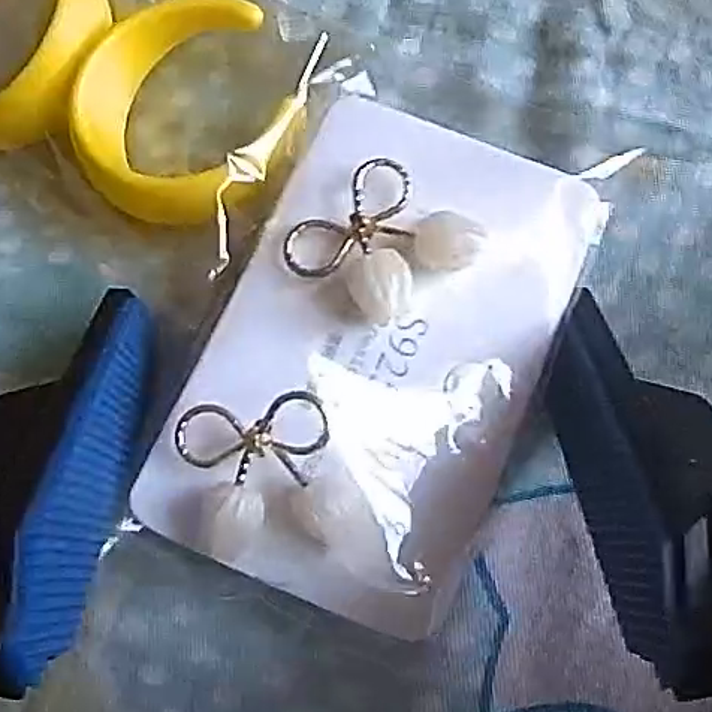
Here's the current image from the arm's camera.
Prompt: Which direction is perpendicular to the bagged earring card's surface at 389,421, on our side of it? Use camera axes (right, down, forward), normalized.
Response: x=0.07, y=-0.13, z=-0.99

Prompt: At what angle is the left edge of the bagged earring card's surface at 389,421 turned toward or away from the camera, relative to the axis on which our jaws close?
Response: 3° toward the camera

